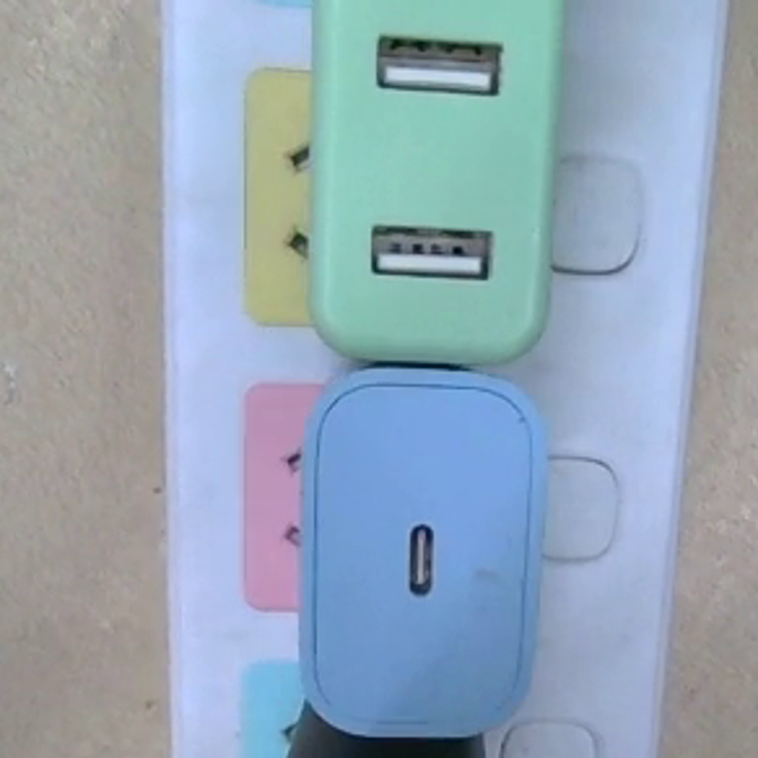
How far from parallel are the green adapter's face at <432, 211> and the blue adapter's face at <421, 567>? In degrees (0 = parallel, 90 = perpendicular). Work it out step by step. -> Normal (right, down, forward): [-0.10, 0.02, -0.99]
Other normal: [-0.01, -0.04, -1.00]
Result: 6 degrees
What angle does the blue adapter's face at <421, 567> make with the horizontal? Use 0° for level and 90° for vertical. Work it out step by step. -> Normal (right, down, forward): [-0.01, -0.04, -1.00]
Up: [0.00, 0.03, -1.00]
Result: 5 degrees
